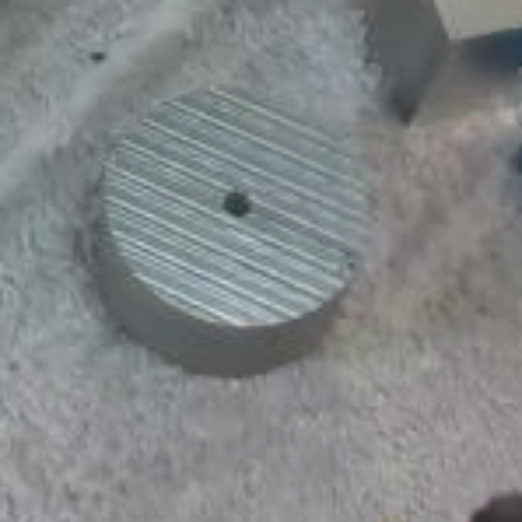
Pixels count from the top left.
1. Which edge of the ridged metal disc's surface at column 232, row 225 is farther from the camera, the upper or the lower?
the upper edge
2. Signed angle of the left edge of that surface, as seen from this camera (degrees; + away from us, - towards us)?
-6
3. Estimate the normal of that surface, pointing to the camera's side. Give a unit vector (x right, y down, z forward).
[0.12, -0.35, -0.93]
